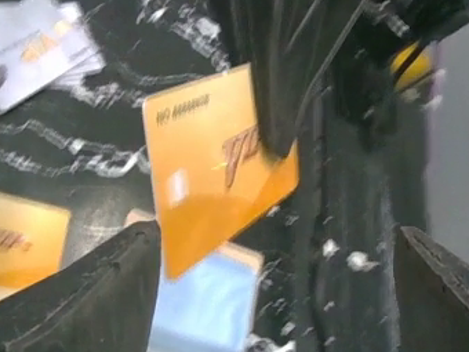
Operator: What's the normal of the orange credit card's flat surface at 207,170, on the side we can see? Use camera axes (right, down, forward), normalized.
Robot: x=0.84, y=0.09, z=-0.54
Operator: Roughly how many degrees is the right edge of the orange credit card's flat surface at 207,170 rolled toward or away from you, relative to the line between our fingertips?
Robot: Away from me by 61 degrees
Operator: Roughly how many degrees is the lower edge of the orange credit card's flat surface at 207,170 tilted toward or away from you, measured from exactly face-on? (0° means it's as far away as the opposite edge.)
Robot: Away from me by 9 degrees
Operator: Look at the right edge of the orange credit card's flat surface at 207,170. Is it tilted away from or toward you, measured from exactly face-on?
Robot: Away from me
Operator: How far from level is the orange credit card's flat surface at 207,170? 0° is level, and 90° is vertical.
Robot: 37 degrees
